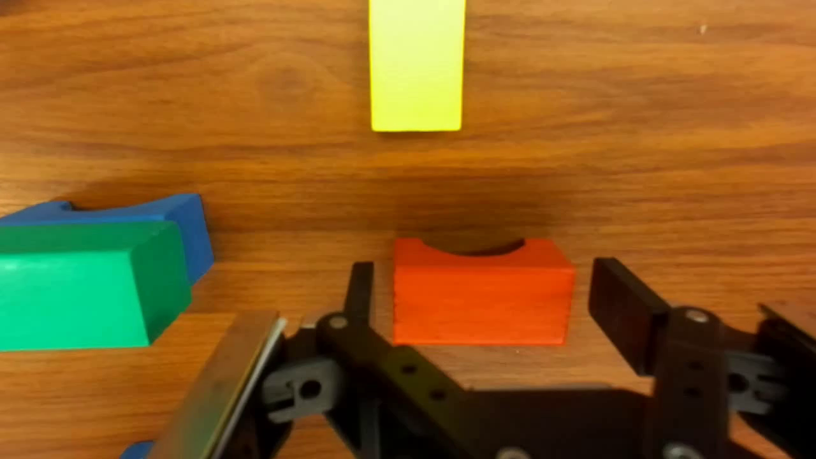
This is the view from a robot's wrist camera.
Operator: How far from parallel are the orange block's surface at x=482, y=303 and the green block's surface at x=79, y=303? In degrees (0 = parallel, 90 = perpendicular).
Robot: 5 degrees.
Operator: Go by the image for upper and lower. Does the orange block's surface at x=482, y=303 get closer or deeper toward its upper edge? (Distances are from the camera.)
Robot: Closer.
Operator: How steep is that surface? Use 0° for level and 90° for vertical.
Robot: 5 degrees.
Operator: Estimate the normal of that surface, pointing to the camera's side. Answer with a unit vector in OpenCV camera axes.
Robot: (-0.03, 0.26, -0.96)
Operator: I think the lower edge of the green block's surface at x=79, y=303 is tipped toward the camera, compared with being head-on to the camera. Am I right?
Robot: No.
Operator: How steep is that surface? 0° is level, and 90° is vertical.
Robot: 4 degrees.
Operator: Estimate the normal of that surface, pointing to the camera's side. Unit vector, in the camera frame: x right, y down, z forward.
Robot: (0.05, 0.30, -0.95)
